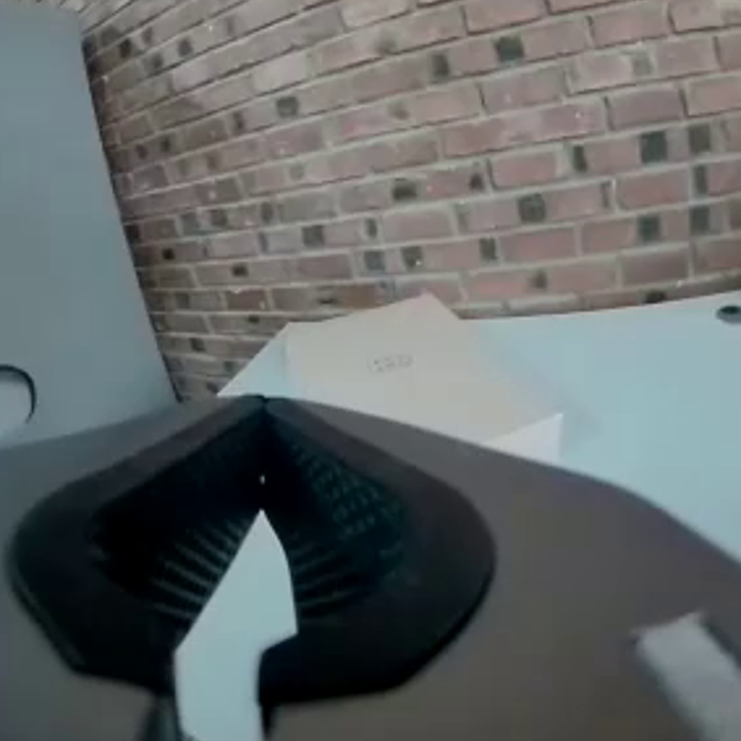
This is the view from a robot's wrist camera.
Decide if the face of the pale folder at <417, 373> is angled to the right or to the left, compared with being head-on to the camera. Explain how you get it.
Normal (right, down, forward): [-0.17, -0.83, -0.54]
Result: to the left
